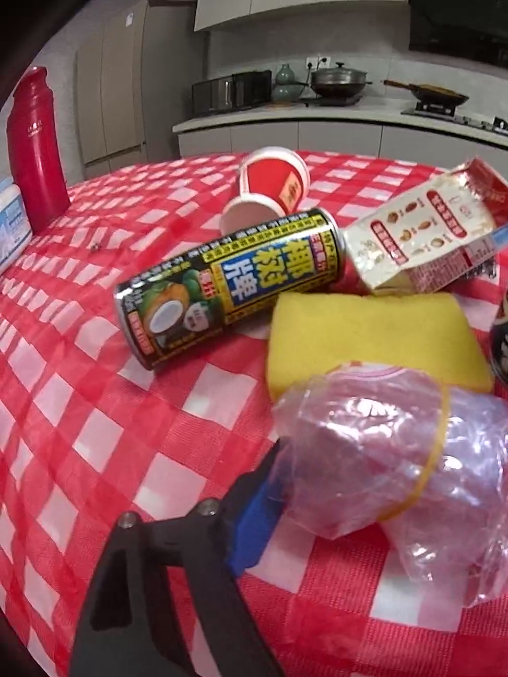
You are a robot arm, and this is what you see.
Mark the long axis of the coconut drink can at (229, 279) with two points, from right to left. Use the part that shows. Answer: (340, 231) and (126, 341)
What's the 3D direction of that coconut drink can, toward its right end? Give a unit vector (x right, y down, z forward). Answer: [0.88, -0.47, 0.07]
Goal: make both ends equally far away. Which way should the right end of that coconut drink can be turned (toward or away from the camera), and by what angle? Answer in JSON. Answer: {"turn": "toward", "degrees": 5}
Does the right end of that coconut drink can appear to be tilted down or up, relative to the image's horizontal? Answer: up
